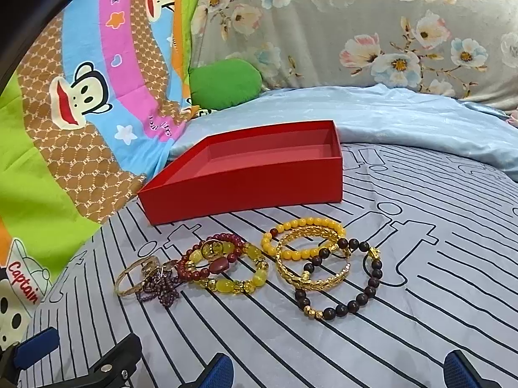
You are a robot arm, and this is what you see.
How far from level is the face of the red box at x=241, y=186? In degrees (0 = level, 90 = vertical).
89 degrees.

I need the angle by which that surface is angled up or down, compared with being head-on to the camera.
Down by 27 degrees.

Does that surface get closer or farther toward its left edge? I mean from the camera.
Farther.

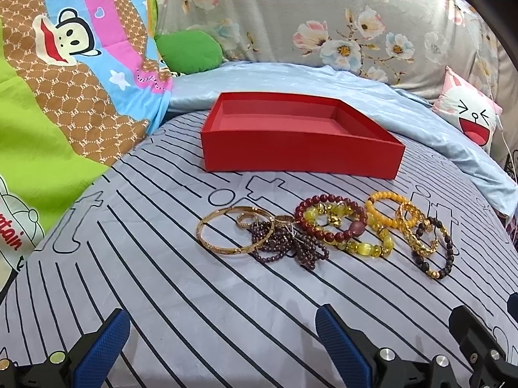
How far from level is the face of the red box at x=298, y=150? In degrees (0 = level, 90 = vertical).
89 degrees.

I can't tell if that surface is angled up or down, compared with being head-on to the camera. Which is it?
Down.

